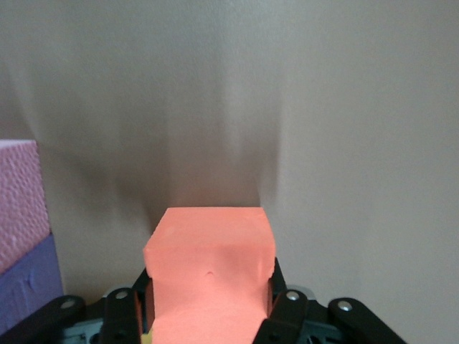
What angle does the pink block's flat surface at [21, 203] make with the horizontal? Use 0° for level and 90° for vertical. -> 90°.
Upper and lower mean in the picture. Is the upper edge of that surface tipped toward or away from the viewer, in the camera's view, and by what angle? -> Away by 1°.
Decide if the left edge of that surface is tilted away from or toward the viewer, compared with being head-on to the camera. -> Toward.
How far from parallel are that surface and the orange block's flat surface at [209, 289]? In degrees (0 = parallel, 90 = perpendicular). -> 86°.
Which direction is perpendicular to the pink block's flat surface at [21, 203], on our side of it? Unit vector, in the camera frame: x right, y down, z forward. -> x=0.99, y=-0.03, z=0.10
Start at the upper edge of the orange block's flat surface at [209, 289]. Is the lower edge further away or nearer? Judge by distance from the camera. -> Further away.
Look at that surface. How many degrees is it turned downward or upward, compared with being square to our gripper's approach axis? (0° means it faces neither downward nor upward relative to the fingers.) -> Down by 8°.
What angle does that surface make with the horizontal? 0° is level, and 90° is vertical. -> 5°.
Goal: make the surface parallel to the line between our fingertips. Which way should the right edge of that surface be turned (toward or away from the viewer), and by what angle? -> Turn it toward the viewer by 2°.
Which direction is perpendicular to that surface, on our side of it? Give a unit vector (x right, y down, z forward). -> x=0.03, y=0.21, z=-0.98
